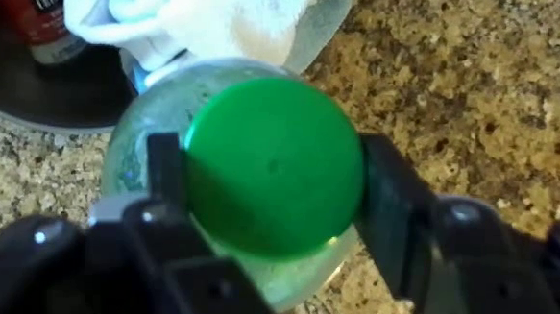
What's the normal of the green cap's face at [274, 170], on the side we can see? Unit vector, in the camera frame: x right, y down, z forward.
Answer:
[0.24, -0.15, -0.96]
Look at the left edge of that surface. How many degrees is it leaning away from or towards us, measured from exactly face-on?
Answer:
14 degrees towards us
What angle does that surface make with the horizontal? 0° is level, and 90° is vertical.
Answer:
16 degrees
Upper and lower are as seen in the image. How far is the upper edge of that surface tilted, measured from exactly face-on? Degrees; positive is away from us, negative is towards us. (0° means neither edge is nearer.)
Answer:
8
